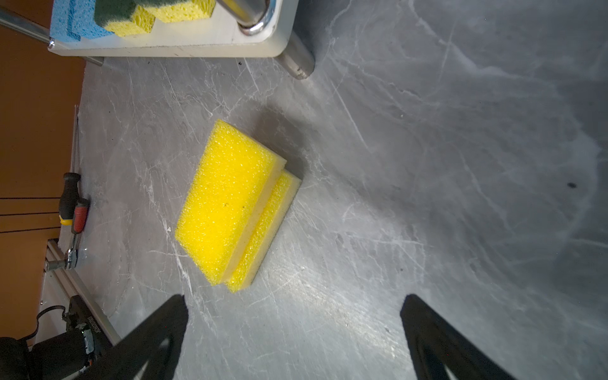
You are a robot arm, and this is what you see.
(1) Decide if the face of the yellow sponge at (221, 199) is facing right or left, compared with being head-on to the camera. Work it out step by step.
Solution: Normal (right, down, forward): [-0.44, -0.01, -0.90]
Result: left
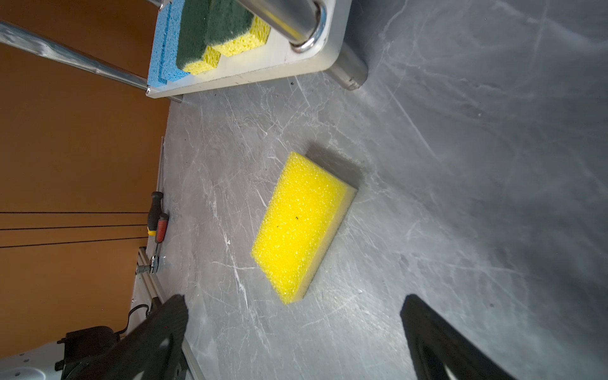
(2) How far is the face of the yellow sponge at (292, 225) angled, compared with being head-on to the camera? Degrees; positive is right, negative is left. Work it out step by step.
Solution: Normal (right, down, forward): [-0.64, -0.09, -0.76]
Result: -43
